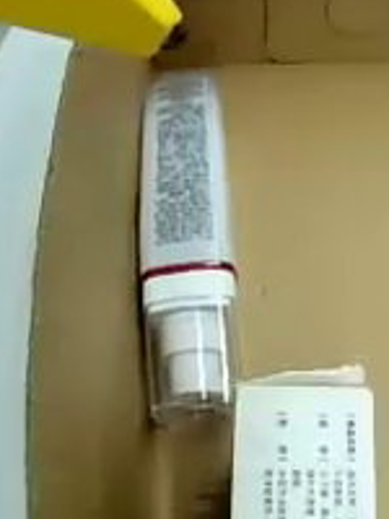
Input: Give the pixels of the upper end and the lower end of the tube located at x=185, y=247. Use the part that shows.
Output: x=184, y=73 and x=193, y=422
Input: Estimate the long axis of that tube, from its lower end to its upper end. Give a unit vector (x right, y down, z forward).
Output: (-0.04, -0.92, 0.40)
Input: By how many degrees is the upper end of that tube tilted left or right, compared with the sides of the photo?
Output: 2° left
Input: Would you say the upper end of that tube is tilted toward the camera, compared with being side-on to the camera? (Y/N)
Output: N
